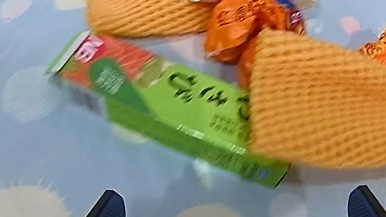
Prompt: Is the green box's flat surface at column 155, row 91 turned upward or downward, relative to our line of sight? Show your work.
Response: Normal (right, down, forward): (0.02, -0.47, -0.88)
Result: Up

